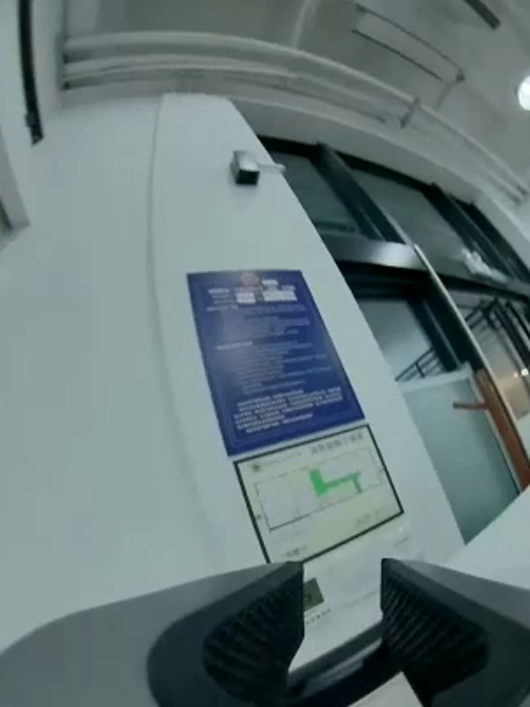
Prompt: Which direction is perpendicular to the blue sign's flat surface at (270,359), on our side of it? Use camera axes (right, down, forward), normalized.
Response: x=0.14, y=-0.56, z=-0.81

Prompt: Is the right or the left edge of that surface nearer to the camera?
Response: The left edge.

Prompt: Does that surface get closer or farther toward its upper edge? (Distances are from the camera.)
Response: Farther.

